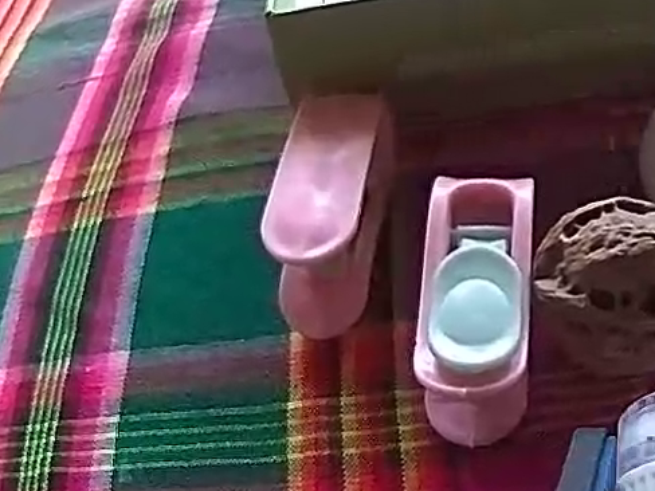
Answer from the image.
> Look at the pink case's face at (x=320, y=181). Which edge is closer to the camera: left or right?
The right edge
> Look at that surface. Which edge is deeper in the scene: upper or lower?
The upper edge
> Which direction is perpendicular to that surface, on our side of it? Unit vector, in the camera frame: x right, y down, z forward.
(-0.19, -0.65, -0.73)
